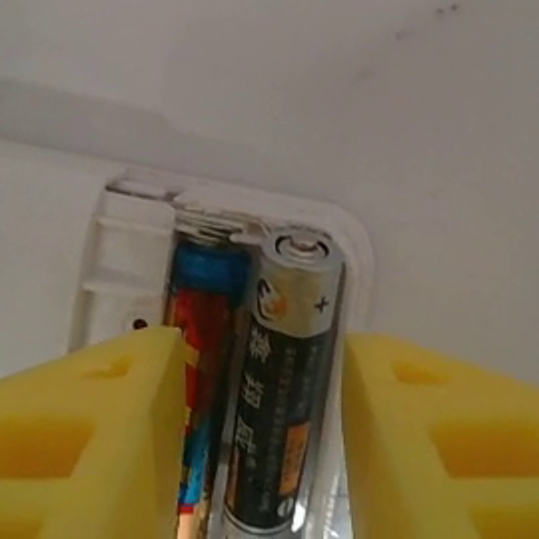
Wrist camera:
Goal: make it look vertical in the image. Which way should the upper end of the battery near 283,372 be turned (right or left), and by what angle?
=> turn it left by 11 degrees
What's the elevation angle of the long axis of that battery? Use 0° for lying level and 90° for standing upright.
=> 5 degrees
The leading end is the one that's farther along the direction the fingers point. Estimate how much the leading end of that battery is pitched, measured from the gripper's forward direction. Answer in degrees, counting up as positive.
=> 71
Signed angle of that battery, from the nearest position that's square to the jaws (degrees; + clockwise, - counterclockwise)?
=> 10
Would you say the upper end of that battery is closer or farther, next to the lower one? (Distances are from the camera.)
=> closer
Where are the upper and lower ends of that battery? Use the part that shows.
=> 310,229 and 252,533
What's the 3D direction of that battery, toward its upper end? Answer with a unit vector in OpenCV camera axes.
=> x=0.18, y=-0.92, z=-0.34
